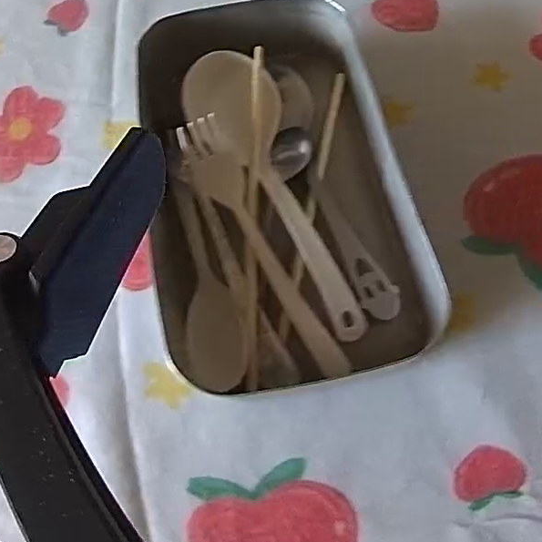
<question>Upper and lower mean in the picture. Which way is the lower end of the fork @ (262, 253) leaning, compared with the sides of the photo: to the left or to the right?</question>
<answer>To the right.</answer>
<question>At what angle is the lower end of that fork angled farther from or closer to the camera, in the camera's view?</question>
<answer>Closer to the camera by 7°.</answer>
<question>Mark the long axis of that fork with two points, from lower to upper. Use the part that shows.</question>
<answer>(345, 376) and (189, 124)</answer>
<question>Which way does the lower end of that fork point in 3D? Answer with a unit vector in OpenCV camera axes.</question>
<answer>x=0.51, y=0.86, z=-0.09</answer>
